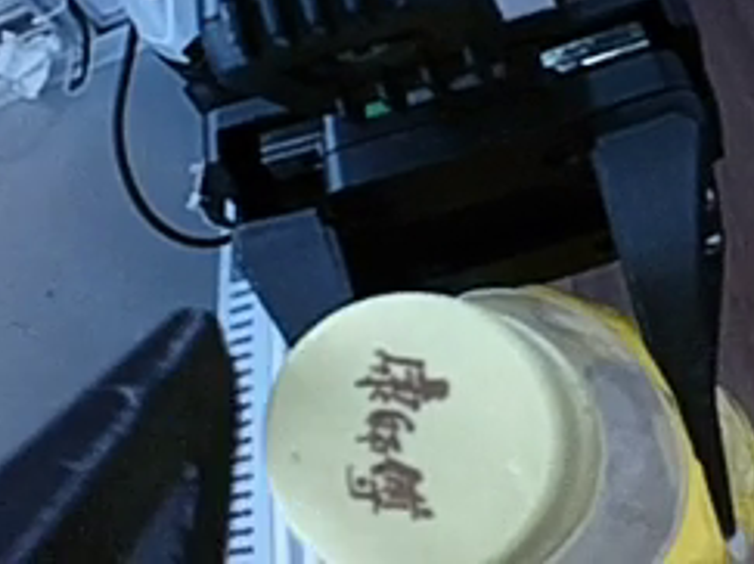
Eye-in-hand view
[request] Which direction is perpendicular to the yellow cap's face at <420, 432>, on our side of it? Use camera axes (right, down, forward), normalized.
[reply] x=-0.41, y=-0.33, z=-0.85
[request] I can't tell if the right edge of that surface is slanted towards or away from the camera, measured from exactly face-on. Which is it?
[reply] towards the camera
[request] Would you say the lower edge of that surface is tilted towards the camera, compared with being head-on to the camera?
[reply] yep
